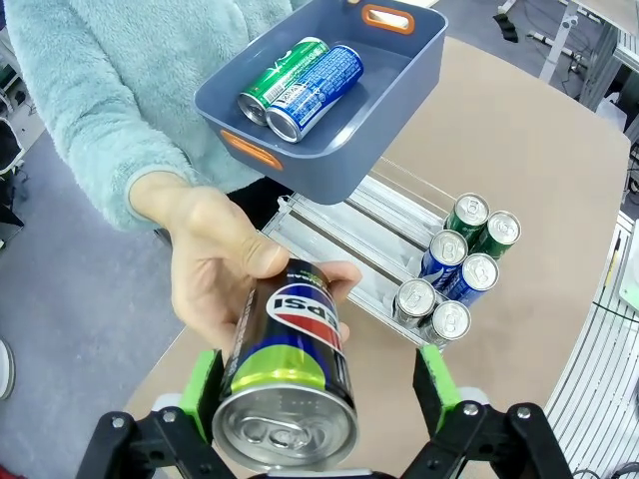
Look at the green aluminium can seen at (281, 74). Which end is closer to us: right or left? the left end
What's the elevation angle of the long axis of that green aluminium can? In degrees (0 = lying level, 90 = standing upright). 1 degree
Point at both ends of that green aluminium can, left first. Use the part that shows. (242, 112) and (322, 39)
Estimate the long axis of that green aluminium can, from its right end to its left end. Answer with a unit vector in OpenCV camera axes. [-0.60, 0.77, -0.22]
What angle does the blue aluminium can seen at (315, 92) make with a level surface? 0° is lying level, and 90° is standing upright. 0 degrees
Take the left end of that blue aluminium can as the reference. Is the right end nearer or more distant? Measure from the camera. more distant
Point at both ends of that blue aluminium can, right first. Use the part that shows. (356, 53) and (275, 133)
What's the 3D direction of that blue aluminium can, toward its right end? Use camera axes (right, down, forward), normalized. [0.59, -0.77, 0.25]
